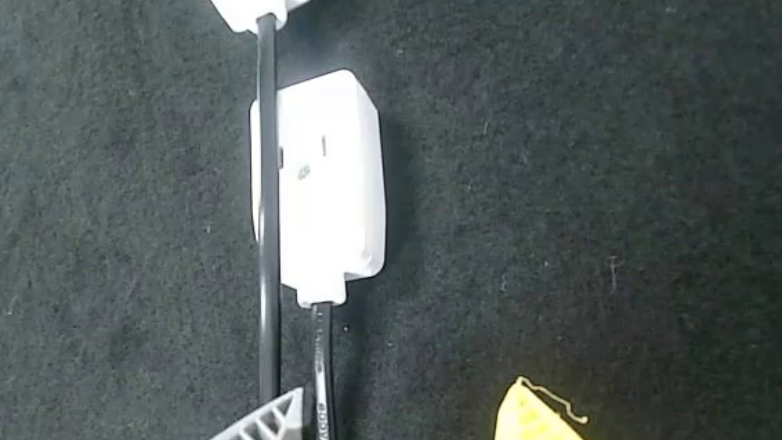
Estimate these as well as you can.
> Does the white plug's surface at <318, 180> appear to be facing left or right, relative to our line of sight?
left
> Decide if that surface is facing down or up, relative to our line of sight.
up
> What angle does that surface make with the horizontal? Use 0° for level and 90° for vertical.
5 deg
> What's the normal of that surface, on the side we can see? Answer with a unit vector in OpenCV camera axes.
(-0.24, -0.27, -0.93)
